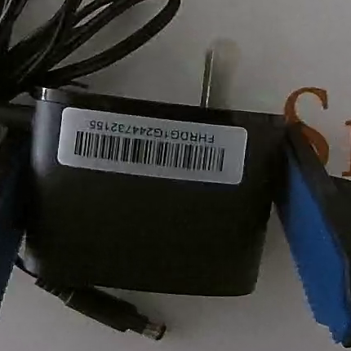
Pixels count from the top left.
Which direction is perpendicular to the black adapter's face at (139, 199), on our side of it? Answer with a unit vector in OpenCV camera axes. x=0.04, y=0.30, z=-0.95
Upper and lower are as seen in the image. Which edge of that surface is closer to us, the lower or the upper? The upper edge.
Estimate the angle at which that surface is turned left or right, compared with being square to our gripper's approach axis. 0 deg.
